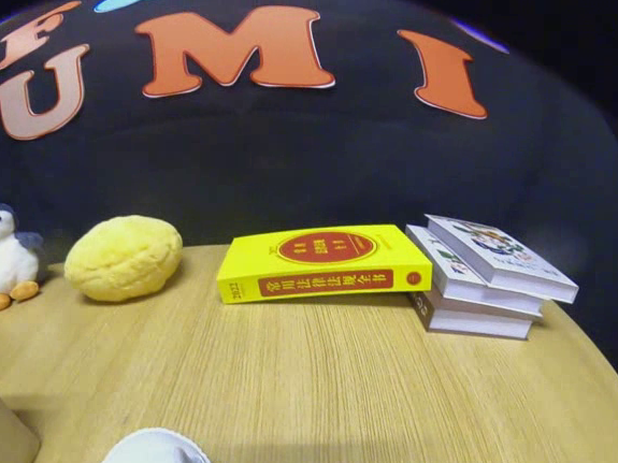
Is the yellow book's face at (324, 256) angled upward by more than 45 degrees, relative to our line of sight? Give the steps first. Normal (right, down, forward): x=-0.12, y=-0.94, z=-0.31
Result: yes
